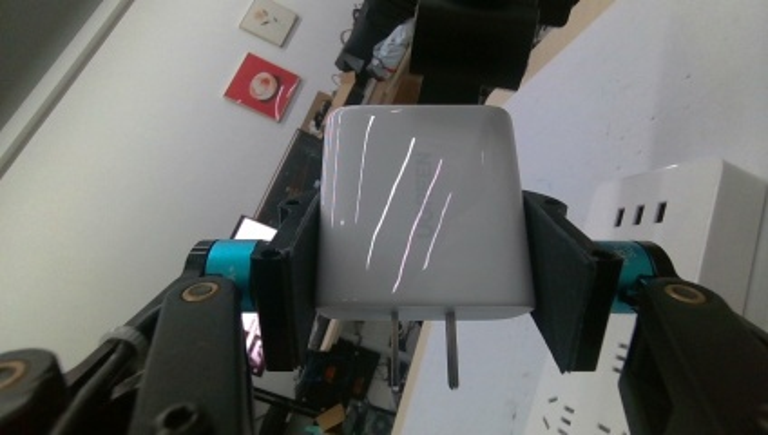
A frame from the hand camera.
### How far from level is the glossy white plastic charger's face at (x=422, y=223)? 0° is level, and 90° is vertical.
72 deg.

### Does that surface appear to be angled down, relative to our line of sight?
No.

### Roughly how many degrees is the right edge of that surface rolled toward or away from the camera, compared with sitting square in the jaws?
1 deg toward.

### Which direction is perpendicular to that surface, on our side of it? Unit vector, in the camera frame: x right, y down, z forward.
[-0.02, -0.28, -0.96]

